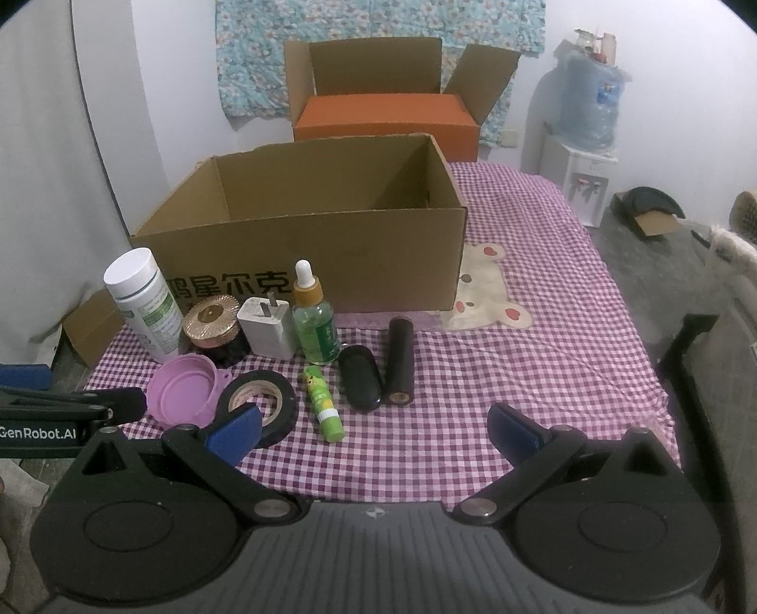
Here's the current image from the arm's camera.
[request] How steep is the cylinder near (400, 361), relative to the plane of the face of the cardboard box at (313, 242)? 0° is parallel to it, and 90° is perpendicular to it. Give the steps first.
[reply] Ends: upper (401, 317); lower (399, 405)
Axis, lower to upper (right, down, forward): [0.06, -0.70, 0.71]
Other normal: [0.00, 0.69, -0.72]
Result: 86 degrees
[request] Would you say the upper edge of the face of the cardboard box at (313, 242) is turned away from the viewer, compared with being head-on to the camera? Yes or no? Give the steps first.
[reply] Normal (right, down, forward): [0.00, 0.69, -0.72]
Result: No
